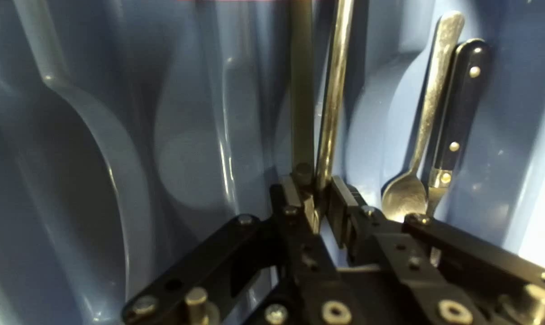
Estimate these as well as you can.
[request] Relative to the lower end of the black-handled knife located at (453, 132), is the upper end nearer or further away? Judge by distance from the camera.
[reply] nearer
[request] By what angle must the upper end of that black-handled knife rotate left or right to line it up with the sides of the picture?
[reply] turn it 15 deg left
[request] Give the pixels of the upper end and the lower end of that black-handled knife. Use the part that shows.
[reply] (478, 38) and (430, 215)
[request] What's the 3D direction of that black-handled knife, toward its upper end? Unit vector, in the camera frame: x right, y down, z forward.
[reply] [0.03, -0.92, -0.39]
